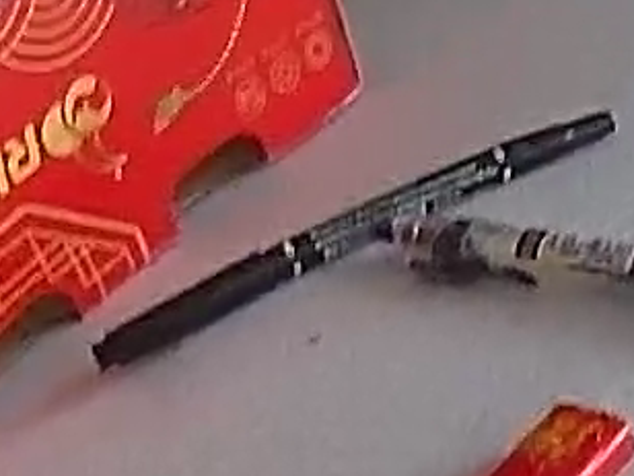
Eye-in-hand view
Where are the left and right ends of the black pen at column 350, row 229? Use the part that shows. column 97, row 362 and column 613, row 116
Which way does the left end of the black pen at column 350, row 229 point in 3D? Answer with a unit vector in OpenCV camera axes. (-0.90, 0.42, -0.14)
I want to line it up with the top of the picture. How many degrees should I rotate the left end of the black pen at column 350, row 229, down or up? turn it 25 degrees up
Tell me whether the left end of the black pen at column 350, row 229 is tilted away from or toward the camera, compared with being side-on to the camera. toward
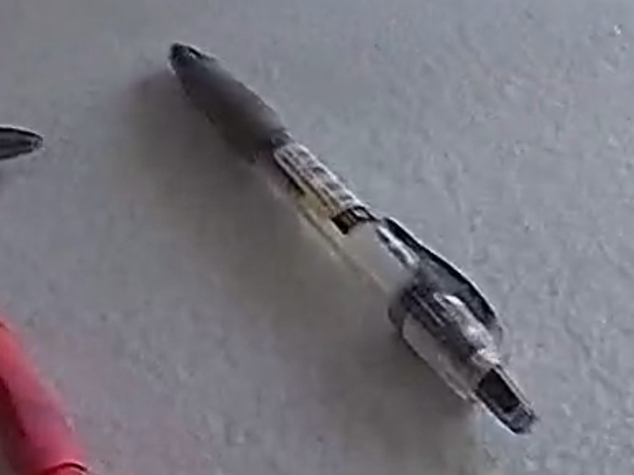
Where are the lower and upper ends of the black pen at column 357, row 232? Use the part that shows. column 540, row 421 and column 169, row 49
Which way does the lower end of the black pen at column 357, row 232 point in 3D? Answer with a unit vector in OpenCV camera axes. (0.50, 0.53, -0.68)
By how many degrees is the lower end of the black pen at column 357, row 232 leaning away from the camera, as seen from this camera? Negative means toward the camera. -45
